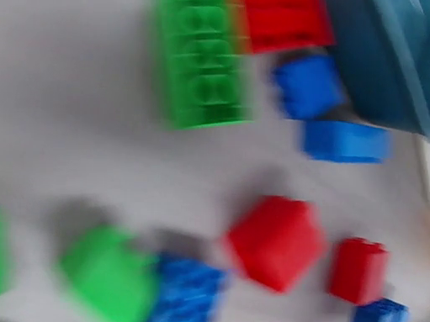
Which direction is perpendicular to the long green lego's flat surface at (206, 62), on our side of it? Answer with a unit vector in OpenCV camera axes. x=0.54, y=0.05, z=-0.84
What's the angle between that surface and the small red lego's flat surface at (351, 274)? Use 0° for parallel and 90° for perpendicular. 90 degrees
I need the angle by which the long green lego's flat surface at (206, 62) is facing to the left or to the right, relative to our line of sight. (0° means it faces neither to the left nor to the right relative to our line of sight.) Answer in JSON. {"direction": "right", "degrees": 32}
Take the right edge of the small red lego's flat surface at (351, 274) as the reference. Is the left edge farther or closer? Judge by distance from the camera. Farther
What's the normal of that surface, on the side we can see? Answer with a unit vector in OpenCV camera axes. x=-0.82, y=-0.15, z=-0.55
